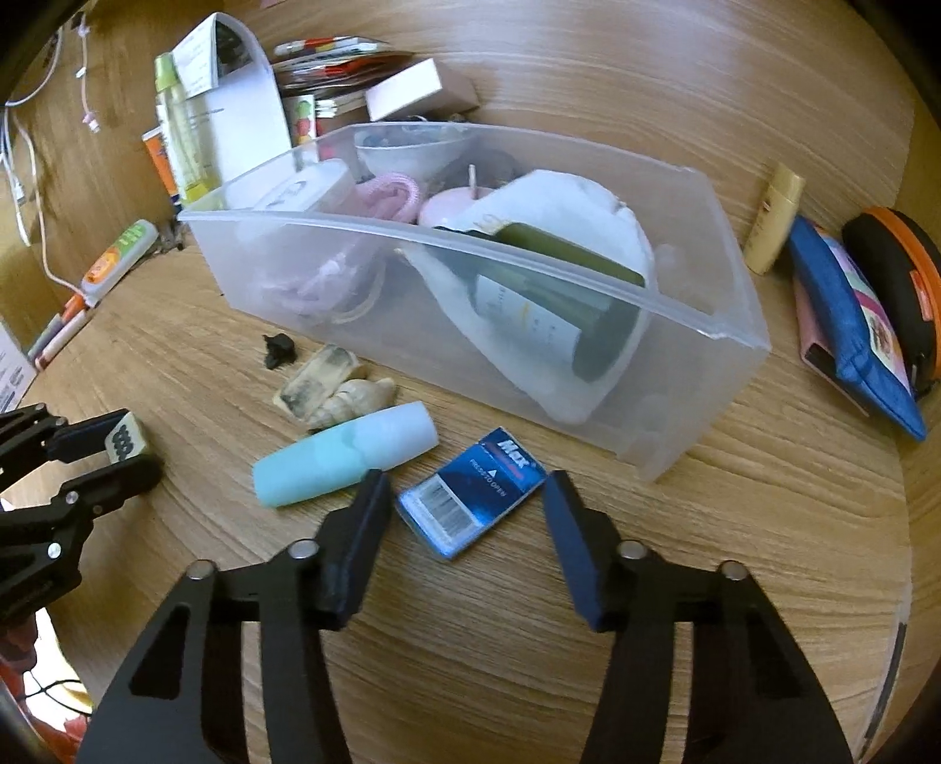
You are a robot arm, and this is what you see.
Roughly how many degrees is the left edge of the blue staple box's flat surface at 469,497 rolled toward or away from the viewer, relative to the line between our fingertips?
toward the viewer by 4 degrees
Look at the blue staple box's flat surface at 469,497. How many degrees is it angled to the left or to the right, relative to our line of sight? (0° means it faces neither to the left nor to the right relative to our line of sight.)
to the right by 5 degrees
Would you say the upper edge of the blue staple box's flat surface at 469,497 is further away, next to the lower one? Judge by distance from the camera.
yes
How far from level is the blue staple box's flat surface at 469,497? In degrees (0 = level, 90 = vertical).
5 degrees
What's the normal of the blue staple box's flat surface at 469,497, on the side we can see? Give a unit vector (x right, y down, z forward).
(0.08, -0.60, -0.80)
